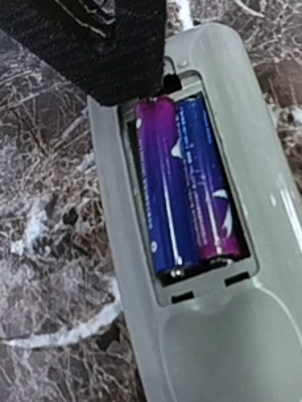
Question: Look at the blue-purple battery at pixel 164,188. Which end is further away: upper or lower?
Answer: the upper end

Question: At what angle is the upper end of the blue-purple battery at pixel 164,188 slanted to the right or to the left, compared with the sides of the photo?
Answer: to the left by 8 degrees

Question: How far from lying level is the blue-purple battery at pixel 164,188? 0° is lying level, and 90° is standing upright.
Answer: 0 degrees

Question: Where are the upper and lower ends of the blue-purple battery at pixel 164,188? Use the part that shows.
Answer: 153,98 and 179,278

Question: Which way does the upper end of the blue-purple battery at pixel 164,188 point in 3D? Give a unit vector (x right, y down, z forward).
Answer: x=-0.12, y=-0.90, z=0.41

